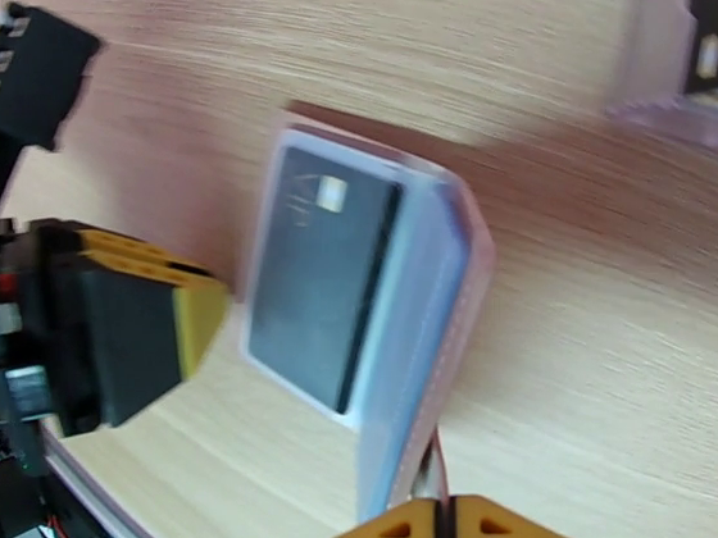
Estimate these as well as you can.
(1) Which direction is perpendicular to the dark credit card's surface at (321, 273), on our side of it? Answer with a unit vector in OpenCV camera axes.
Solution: (-0.50, 0.15, -0.85)
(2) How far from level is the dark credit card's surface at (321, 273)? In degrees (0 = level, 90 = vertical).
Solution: 3 degrees
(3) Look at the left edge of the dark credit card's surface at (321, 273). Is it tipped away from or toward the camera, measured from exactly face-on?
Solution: away
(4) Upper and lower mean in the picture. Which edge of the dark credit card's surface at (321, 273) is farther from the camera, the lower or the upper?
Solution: lower
